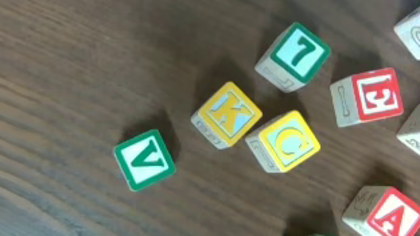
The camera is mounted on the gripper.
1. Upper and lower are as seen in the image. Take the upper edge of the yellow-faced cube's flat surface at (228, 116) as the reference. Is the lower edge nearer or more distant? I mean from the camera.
Nearer.
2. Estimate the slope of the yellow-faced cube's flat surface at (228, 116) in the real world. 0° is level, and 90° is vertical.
1°.
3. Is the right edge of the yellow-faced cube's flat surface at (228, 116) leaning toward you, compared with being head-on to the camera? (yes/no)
No.
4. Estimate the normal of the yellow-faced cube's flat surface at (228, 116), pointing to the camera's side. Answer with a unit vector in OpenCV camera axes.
x=0.22, y=-0.13, z=-0.97
